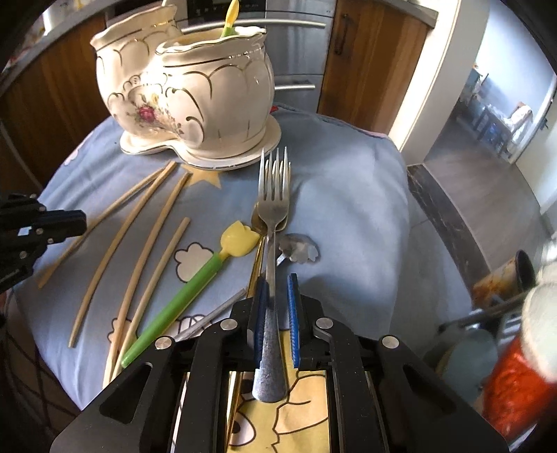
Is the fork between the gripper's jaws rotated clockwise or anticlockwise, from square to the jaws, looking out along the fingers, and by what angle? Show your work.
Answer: Ends: upper (273, 146); lower (271, 402)
Axis, lower to upper (right, down, forward): x=0.00, y=-0.87, z=0.49
Fingers: x=0.00, y=-0.24, z=0.97
Result: 0°
